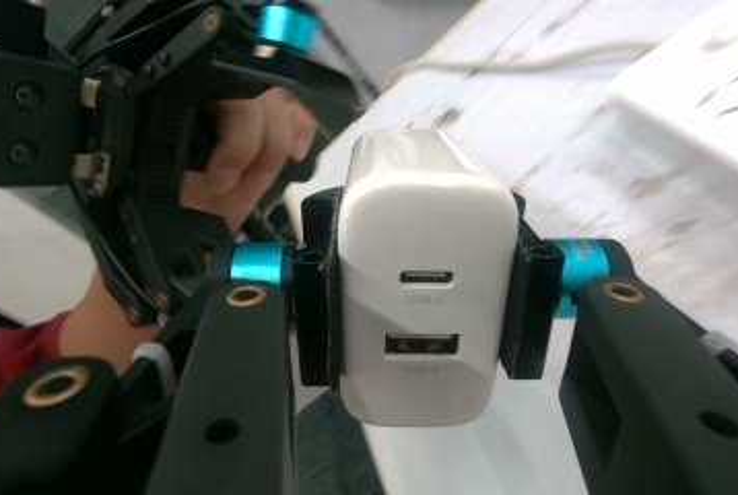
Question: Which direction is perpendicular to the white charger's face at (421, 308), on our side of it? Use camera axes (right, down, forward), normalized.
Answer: [-0.01, 0.35, -0.94]

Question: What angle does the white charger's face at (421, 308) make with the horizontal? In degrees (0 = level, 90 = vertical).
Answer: 76 degrees

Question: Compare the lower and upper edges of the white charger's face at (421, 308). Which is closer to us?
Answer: upper

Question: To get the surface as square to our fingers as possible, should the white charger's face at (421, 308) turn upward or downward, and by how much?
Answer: turn it 2 degrees up

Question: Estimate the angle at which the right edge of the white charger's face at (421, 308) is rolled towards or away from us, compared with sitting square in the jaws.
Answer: 1 degree towards

